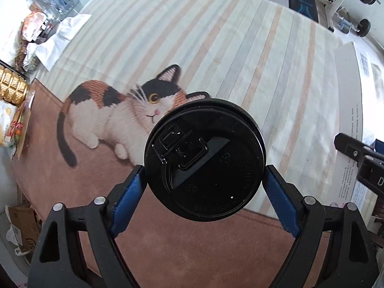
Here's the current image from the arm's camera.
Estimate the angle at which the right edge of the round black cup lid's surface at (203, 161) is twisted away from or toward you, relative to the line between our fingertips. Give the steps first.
Normal (right, down, forward): (-0.10, 0.22, -0.97)
Line between the fingertips: (1.00, 0.01, -0.06)
Result: 3° toward me

